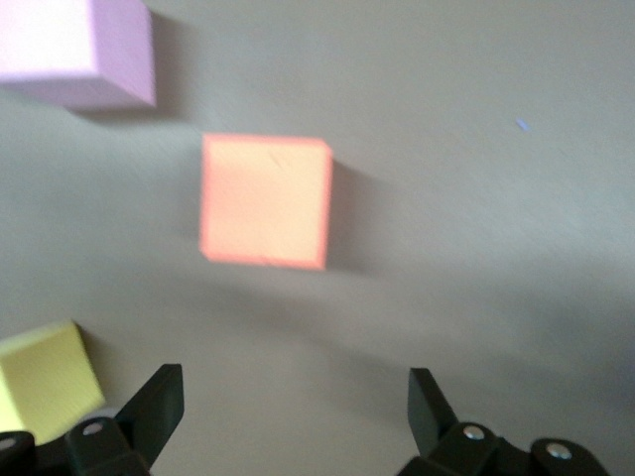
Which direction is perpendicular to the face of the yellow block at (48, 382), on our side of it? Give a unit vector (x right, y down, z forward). x=0.95, y=-0.30, z=-0.11
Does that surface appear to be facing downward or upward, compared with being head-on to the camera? up
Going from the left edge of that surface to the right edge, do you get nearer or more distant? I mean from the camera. more distant
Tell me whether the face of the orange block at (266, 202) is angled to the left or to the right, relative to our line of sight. left
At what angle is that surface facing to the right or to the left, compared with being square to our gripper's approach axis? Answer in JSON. {"direction": "left", "degrees": 4}
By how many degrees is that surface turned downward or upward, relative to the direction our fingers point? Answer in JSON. {"direction": "none", "degrees": 0}
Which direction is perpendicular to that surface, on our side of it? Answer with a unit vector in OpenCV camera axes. x=-0.07, y=0.07, z=-0.99
